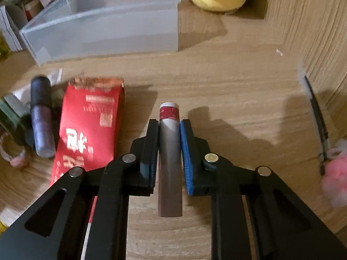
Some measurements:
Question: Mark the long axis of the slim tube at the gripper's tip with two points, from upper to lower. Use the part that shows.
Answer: (168, 102) and (171, 217)

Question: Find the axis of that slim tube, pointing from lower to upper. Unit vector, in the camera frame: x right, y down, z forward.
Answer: [-0.04, -0.93, 0.37]

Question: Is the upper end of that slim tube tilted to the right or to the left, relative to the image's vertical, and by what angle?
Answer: 1 degree to the left

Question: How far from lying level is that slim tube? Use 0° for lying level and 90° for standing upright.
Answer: 6 degrees

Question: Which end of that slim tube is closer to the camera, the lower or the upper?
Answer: the lower end

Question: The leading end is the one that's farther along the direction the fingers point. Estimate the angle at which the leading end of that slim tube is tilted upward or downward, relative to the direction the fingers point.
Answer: 37 degrees upward

